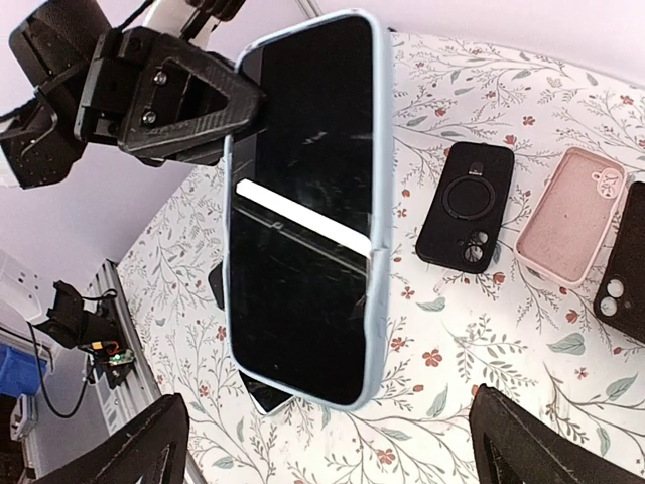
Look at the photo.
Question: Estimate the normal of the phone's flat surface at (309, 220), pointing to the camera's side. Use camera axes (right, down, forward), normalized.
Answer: [-0.57, 0.04, -0.82]

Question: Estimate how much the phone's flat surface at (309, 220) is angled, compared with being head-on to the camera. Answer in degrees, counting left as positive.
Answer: 37

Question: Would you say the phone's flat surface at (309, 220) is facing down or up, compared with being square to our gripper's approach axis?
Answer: up

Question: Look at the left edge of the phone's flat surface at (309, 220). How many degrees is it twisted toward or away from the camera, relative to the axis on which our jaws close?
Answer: 34 degrees away from the camera

